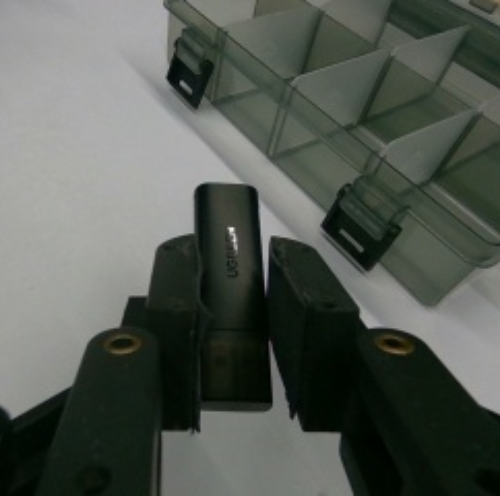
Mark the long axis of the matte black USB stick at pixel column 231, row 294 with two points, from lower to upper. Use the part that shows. column 239, row 411 and column 224, row 183
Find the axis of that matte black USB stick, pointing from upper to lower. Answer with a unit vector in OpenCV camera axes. x=0.08, y=0.87, z=-0.49
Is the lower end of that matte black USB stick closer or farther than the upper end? Closer.
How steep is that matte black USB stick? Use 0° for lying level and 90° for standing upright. 8°.
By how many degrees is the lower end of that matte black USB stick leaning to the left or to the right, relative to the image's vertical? To the right by 4°.
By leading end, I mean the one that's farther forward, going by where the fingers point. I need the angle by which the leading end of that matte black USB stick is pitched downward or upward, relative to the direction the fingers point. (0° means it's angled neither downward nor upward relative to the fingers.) Upward by 42°.
